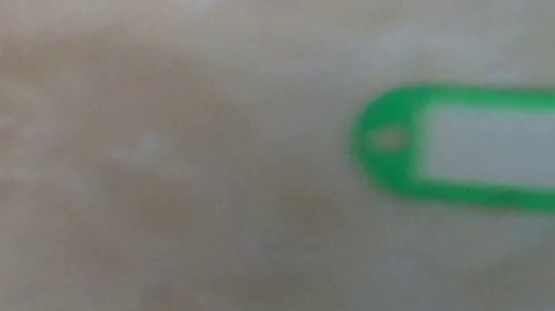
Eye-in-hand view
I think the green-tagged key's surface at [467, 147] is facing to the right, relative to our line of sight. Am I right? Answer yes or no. Yes.
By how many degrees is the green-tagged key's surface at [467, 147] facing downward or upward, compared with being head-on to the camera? 15° upward.
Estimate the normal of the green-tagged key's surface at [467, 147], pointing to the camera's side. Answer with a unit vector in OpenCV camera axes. x=0.09, y=-0.24, z=-0.97
